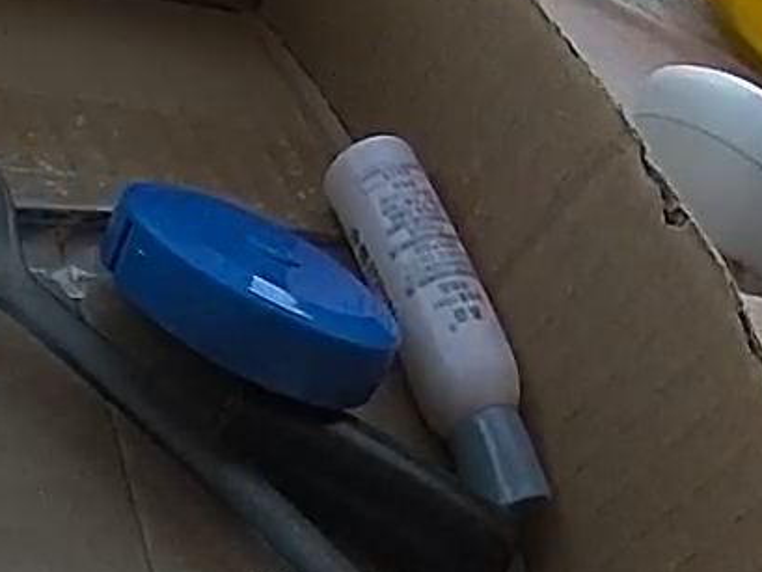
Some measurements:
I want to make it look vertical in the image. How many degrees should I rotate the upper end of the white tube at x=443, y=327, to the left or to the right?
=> turn it 21 degrees right
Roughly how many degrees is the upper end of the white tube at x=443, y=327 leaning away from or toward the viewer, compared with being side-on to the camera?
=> 23 degrees away
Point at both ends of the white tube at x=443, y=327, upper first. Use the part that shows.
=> x=360, y=139 and x=508, y=521
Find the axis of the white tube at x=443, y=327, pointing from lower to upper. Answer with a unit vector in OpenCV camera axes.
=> [-0.34, -0.84, 0.43]
